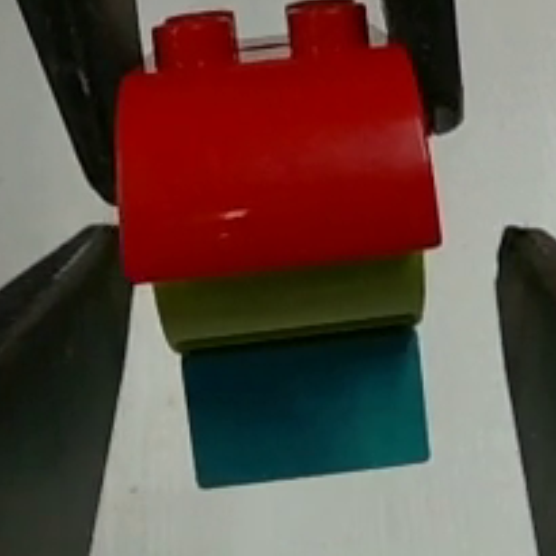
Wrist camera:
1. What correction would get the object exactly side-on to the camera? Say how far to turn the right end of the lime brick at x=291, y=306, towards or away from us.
turn it away from us by 8 degrees
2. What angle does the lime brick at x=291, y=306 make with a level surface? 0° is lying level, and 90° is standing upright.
0 degrees
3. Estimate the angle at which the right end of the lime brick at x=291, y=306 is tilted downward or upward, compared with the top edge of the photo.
upward by 7 degrees
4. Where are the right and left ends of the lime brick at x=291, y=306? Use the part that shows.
x=425, y=289 and x=156, y=322
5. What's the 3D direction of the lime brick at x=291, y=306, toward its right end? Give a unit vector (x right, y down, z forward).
(0.98, -0.12, -0.14)
